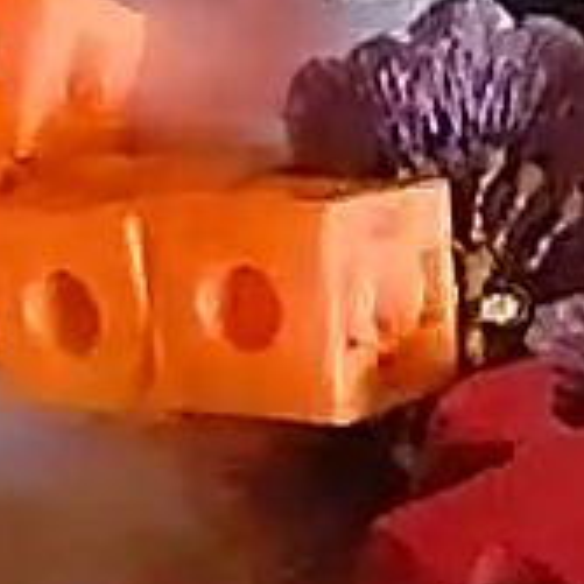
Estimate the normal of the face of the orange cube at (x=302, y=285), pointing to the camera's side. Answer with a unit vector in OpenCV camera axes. (-0.50, 0.13, -0.85)
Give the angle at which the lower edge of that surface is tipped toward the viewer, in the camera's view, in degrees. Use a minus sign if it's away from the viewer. -9
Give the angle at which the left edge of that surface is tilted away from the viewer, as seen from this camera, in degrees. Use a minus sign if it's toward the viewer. 30
